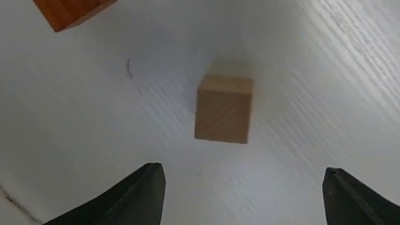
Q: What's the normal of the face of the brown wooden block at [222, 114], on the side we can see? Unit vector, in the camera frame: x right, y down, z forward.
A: [-0.14, 0.30, -0.94]
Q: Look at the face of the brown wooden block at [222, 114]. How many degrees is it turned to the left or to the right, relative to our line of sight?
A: 5° to the left
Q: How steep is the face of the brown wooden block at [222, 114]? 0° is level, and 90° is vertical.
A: 2°
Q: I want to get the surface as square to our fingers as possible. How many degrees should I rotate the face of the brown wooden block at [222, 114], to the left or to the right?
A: Turn it 3° to the right
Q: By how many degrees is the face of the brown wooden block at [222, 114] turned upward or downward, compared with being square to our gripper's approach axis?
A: 31° upward
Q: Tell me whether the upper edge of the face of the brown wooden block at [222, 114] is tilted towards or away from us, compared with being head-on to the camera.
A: Towards us
